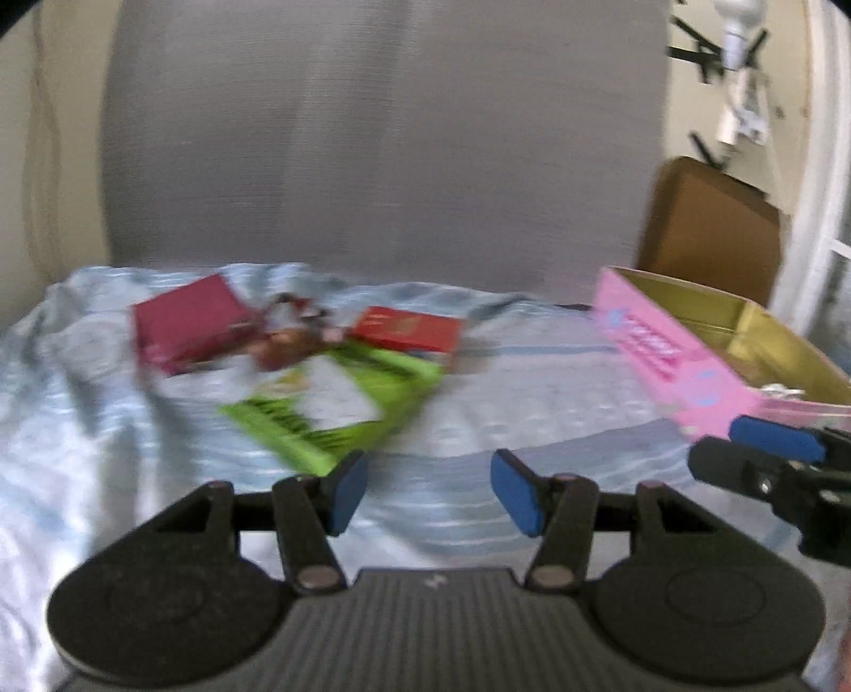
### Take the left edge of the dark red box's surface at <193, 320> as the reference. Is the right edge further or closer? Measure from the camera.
further

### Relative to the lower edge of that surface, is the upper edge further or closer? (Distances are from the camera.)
further

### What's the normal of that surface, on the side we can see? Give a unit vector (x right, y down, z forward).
x=0.56, y=-0.58, z=-0.59

